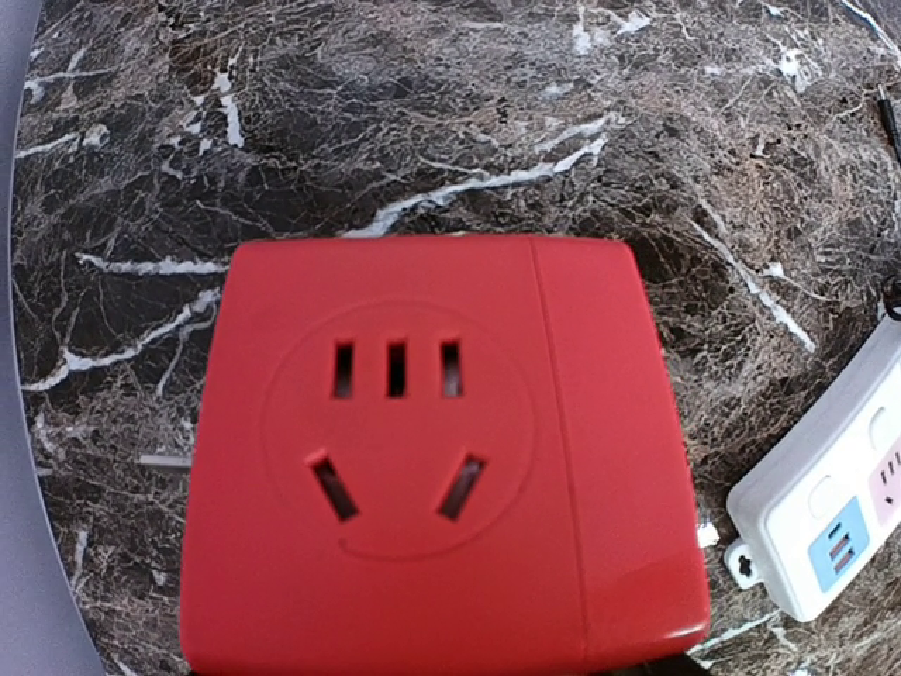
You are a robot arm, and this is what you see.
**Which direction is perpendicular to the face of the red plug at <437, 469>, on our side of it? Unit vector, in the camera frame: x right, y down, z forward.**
(0.06, -0.46, -0.88)

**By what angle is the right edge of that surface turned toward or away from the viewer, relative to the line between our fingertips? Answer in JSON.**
{"direction": "away", "degrees": 4}

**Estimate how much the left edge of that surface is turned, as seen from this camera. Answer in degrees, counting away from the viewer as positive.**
-2

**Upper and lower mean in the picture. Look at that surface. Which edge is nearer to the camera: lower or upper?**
The lower edge.

